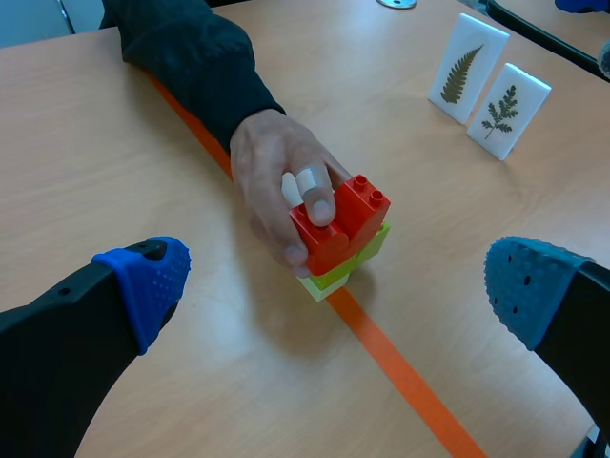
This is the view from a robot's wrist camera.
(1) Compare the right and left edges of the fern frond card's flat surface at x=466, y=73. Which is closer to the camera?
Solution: right
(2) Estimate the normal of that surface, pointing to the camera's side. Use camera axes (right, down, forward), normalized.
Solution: x=-0.76, y=0.31, z=-0.57
